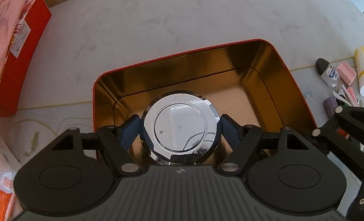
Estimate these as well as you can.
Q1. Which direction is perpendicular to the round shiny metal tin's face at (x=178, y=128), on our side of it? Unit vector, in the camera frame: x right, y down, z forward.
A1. x=-0.11, y=-0.42, z=-0.90

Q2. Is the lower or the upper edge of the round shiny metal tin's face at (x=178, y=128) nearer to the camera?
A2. lower

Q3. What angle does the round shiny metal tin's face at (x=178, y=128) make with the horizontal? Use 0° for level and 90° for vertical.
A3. 7 deg

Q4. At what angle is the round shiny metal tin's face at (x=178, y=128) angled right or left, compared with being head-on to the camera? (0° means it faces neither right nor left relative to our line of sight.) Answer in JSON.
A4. {"direction": "left", "degrees": 8}

